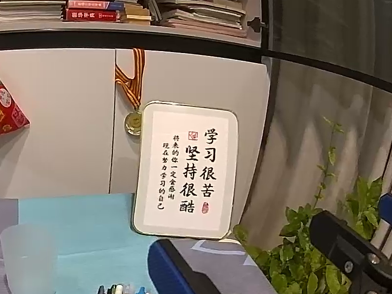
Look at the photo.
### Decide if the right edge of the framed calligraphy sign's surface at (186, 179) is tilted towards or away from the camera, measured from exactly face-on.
away

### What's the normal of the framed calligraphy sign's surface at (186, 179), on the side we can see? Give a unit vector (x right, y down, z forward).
[0.24, -0.08, -0.97]

